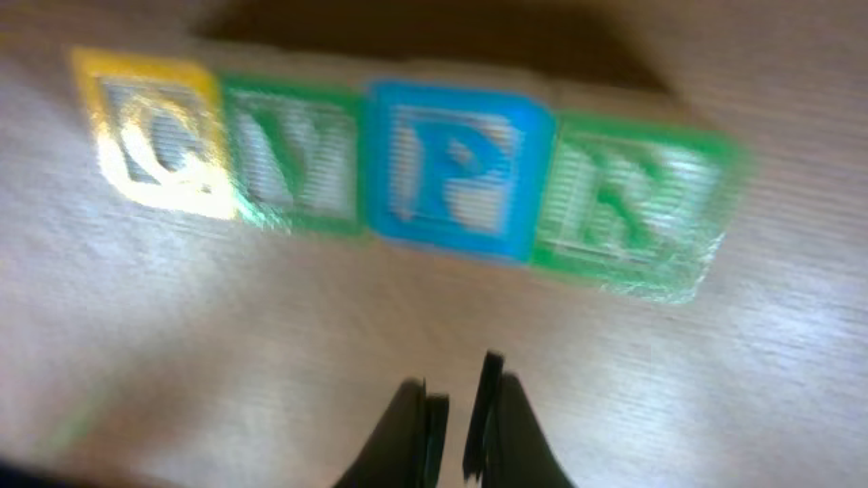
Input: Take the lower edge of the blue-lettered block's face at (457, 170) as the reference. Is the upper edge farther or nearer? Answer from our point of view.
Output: nearer
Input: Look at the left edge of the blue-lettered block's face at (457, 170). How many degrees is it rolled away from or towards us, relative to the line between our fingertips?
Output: away from us by 12 degrees
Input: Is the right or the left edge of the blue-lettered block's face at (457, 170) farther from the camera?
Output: the left edge
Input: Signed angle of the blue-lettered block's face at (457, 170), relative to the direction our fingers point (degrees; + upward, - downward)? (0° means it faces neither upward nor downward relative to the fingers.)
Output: -4
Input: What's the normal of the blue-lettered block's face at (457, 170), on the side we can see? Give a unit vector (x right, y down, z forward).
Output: x=-0.20, y=0.47, z=-0.86
